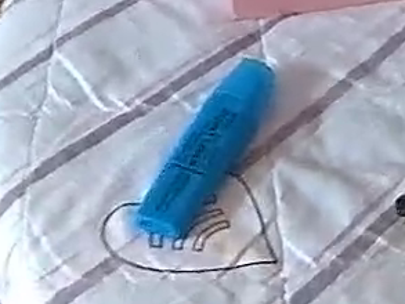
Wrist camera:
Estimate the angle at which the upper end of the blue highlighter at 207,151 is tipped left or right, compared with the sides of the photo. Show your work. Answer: Ends: upper 262,62; lower 151,239
Result: 32° right
